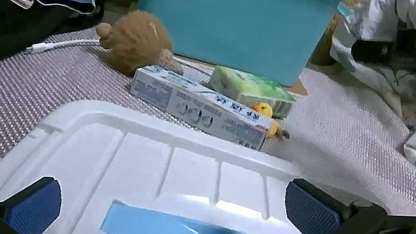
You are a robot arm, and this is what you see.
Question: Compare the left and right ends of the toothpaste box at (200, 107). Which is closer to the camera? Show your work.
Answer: Ends: left (134, 75); right (266, 139)
Axis, right to left (right, down, forward): x=-0.88, y=-0.42, z=0.22
Result: The right end.

